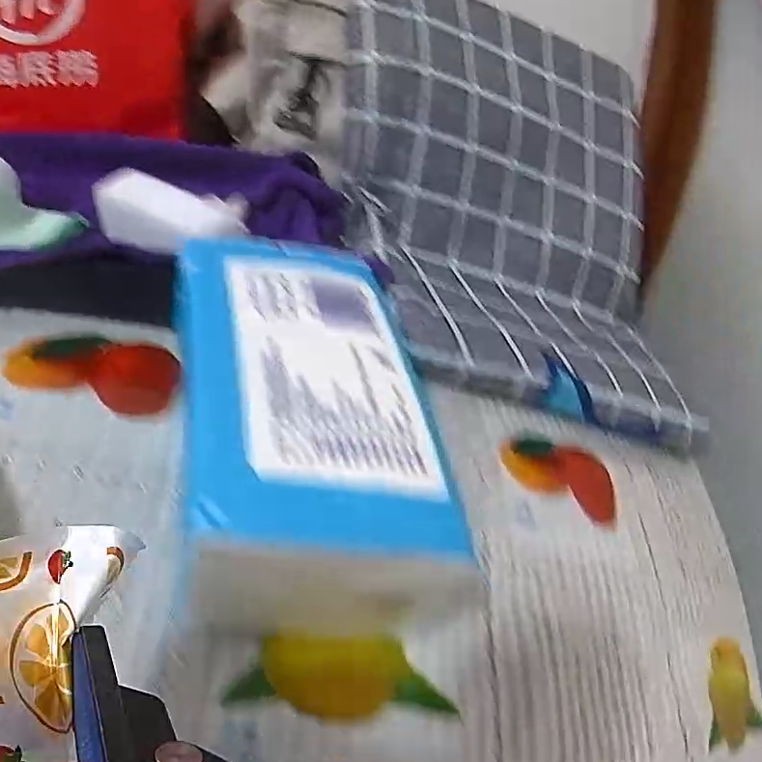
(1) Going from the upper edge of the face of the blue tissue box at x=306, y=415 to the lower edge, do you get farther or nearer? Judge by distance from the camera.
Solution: nearer
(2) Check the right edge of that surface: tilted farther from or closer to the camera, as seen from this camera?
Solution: farther from the camera
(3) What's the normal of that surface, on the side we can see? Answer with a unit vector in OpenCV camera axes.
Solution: (0.33, -0.74, -0.59)
